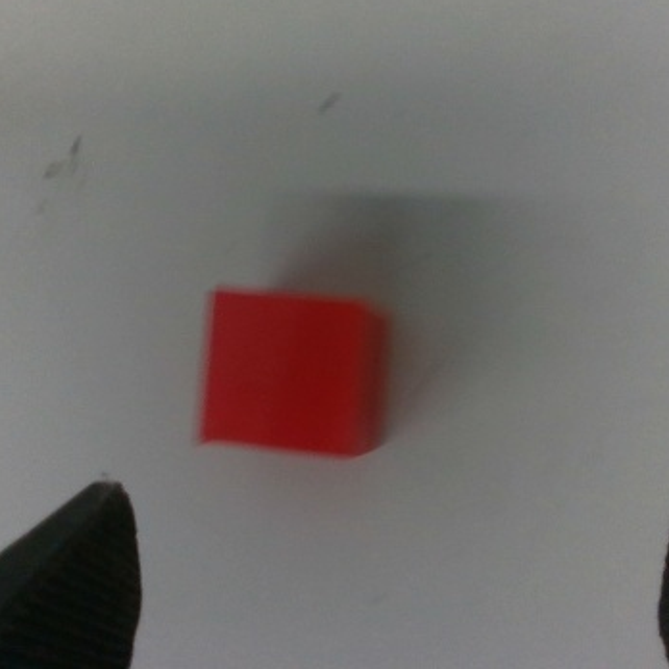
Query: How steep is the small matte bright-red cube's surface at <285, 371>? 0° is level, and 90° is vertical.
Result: 1°.
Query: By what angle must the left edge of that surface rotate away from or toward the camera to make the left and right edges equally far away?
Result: Turn it toward the camera by 14°.
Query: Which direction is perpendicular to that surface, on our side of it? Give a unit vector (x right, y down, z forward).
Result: [-0.19, -0.04, -0.98]
